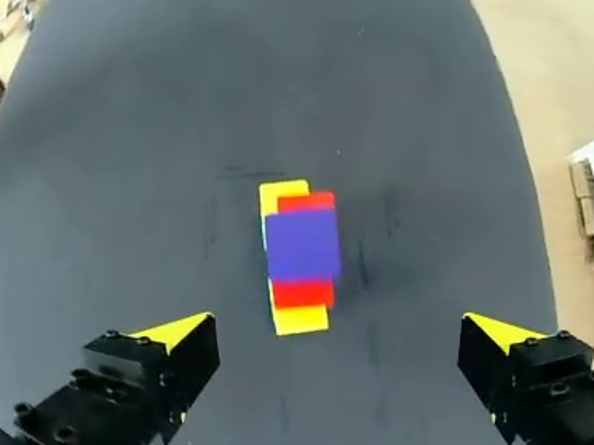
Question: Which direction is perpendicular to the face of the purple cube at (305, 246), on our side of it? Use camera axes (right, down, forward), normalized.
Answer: [-0.05, -0.22, -0.98]

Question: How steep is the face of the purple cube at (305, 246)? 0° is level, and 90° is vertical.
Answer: 4°.

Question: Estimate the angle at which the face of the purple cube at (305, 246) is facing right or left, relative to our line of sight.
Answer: Left by 1°.

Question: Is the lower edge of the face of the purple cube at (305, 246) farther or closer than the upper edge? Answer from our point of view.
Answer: Closer.

